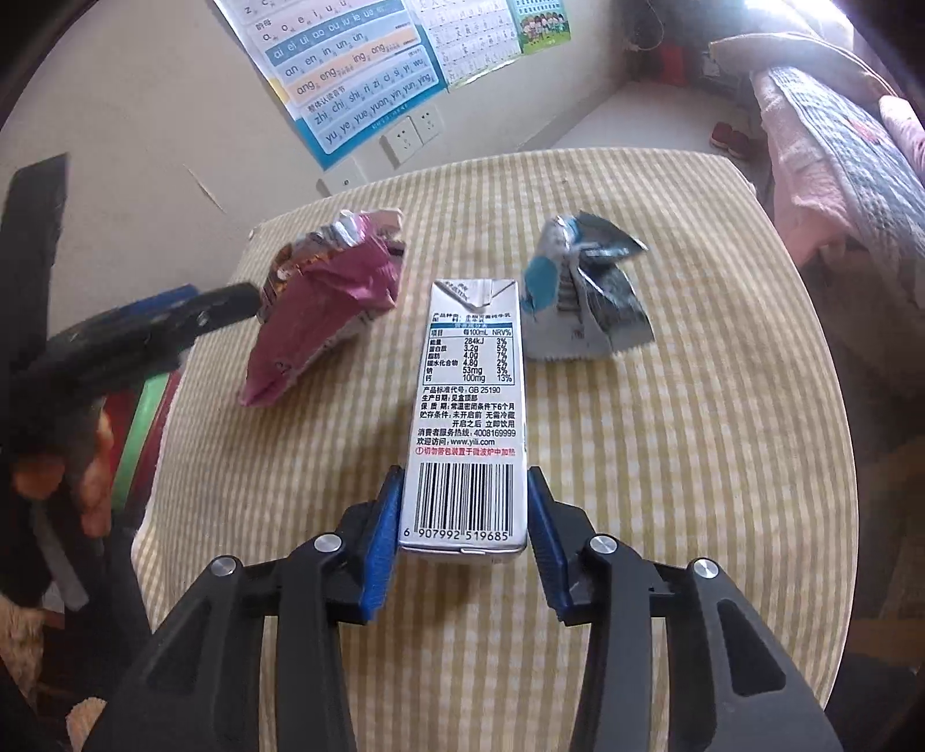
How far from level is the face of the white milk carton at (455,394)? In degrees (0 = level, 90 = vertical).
13 degrees
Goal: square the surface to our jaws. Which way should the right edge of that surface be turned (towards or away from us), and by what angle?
Turn it away from us by 6 degrees
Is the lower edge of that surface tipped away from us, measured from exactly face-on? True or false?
False
